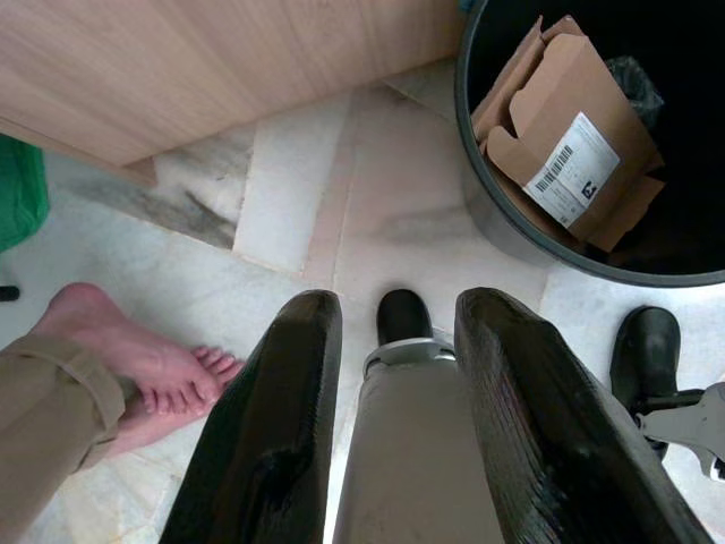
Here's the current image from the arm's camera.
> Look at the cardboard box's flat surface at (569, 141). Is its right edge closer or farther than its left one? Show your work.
Normal (right, down, forward): x=0.42, y=0.47, z=-0.78
Result: Farther.
